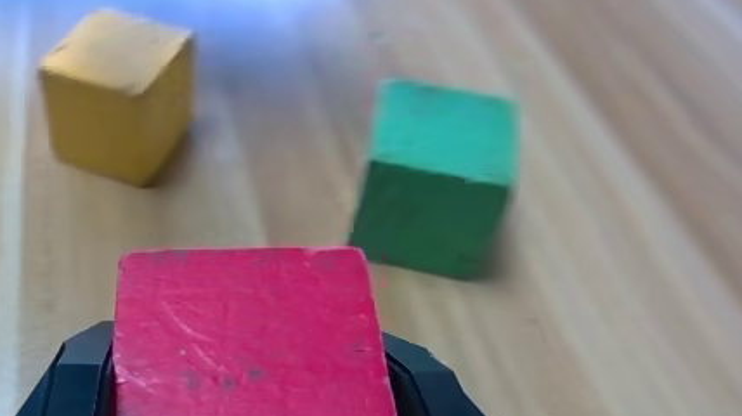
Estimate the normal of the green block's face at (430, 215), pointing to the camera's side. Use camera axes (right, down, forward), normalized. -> [-0.14, 0.62, -0.77]
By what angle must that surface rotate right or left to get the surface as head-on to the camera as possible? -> turn it right by 6°
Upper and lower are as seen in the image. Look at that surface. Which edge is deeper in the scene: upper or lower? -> lower
